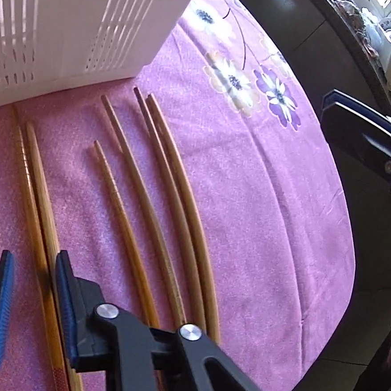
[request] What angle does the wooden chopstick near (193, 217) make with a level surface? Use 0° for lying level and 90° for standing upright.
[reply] 0 degrees
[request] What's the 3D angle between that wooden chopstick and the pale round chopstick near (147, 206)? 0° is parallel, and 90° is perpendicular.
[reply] 4 degrees
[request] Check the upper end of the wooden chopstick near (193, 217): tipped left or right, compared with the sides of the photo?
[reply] left
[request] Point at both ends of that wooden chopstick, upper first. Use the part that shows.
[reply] (149, 95) and (214, 344)
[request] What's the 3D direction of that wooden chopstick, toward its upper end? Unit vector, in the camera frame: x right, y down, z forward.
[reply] x=-0.31, y=-0.95, z=0.03
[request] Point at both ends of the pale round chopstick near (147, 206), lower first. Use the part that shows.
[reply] (179, 321) and (102, 96)
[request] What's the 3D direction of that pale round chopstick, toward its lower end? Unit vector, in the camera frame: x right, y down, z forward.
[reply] x=0.35, y=0.94, z=0.01
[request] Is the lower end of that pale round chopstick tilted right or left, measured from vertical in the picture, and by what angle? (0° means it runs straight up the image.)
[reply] 19 degrees right
